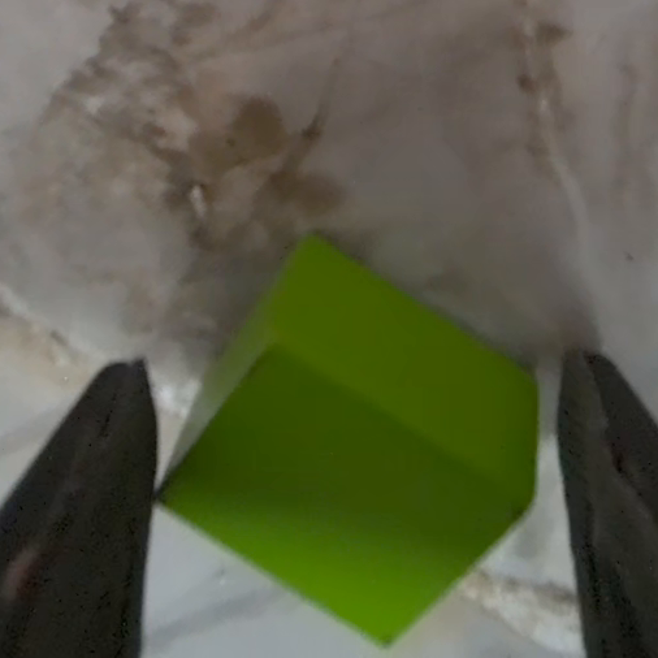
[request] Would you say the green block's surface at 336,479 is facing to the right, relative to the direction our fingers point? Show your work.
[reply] Normal (right, down, forward): [-0.20, 0.64, -0.74]
Fingers: [0.02, -0.77, 0.64]
Result: No.
